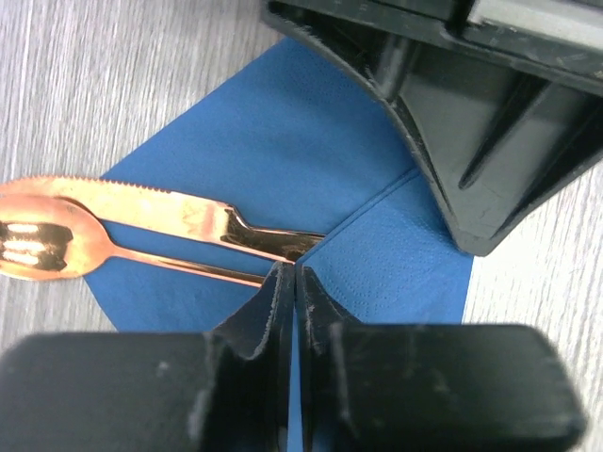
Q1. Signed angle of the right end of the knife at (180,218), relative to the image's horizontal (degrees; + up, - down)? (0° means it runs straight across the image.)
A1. -15

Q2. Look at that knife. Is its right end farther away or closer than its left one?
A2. closer

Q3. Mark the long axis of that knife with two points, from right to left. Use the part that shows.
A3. (319,254) and (4,171)

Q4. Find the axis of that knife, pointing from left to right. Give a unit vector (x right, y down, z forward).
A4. [0.97, 0.25, -0.07]

